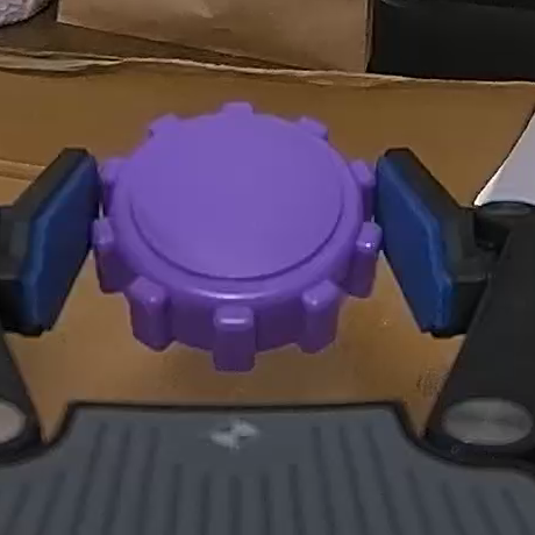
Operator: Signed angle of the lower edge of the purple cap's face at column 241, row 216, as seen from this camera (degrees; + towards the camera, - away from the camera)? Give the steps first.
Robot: Normal (right, down, forward): (0.01, -0.57, -0.82)
Result: 38
